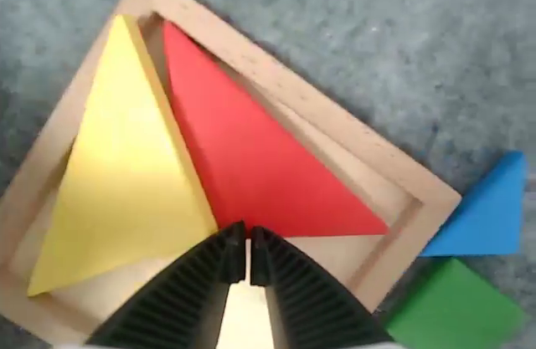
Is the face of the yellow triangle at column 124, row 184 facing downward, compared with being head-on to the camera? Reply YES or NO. YES
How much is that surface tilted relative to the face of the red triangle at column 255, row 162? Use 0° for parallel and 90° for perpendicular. 2°.
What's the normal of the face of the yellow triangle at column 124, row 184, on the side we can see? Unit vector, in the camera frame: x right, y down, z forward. [-0.02, 0.20, -0.98]
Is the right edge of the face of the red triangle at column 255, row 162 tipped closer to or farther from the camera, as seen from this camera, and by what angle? 5° closer to the camera.
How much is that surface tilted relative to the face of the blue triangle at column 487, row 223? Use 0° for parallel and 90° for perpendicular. 5°.
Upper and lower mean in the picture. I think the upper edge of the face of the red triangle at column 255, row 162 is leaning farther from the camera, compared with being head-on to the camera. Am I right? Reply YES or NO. NO
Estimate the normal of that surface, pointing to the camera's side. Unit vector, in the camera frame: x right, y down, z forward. [-0.05, 0.21, -0.98]
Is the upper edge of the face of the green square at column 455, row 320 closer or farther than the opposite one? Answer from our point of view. Closer.
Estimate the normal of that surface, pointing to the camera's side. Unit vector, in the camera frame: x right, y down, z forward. [-0.01, 0.17, -0.98]
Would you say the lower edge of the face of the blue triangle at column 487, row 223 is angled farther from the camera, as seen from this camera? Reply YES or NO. YES
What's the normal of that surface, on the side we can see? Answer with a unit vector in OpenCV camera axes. [0.01, 0.15, -0.99]
